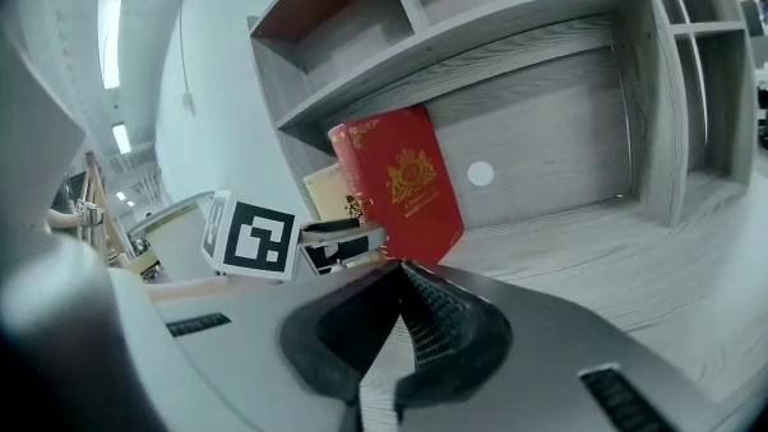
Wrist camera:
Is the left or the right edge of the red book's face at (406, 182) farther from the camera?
right
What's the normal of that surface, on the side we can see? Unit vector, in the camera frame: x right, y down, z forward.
(0.57, 0.11, -0.82)
